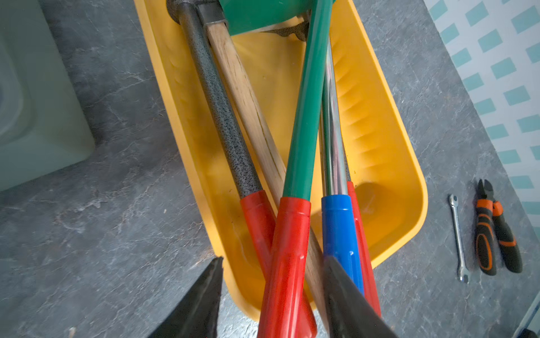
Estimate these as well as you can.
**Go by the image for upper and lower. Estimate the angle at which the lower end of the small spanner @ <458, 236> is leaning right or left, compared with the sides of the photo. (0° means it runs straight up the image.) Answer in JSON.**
{"direction": "right", "degrees": 8}

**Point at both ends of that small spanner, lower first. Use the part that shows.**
<464, 283> and <452, 193>

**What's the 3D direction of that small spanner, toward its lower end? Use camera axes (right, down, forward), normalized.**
x=-0.02, y=0.99, z=-0.17

